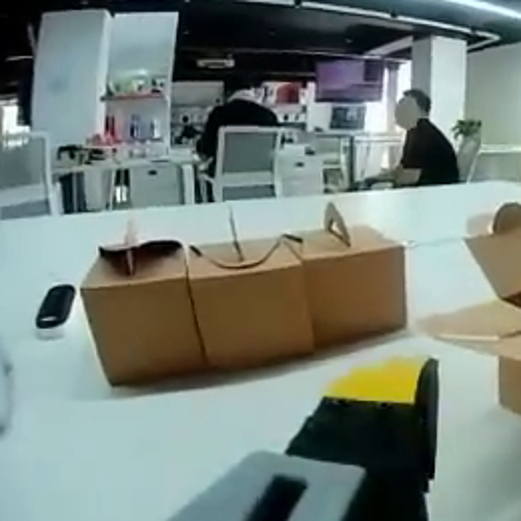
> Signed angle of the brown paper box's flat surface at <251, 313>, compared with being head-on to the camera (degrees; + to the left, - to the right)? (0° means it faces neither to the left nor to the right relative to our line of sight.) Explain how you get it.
Normal (right, down, forward): x=0.16, y=0.27, z=-0.95
Result: -9
